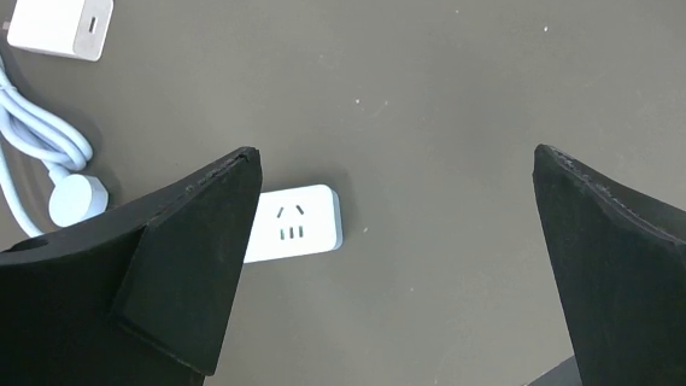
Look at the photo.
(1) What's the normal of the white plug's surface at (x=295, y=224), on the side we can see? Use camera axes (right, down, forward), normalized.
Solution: x=-0.20, y=-0.08, z=-0.98
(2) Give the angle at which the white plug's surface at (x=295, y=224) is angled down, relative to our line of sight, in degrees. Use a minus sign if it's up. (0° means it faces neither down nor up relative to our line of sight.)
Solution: -1
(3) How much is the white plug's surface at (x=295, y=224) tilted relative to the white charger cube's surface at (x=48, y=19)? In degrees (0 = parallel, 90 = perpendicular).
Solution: 7°
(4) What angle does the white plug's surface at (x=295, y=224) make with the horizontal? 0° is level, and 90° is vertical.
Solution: 7°
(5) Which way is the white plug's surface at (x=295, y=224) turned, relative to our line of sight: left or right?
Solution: left
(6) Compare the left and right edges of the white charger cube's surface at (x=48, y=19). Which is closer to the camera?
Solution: the right edge
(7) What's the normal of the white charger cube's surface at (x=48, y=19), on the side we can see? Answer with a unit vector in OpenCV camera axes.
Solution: x=-0.18, y=0.04, z=-0.98
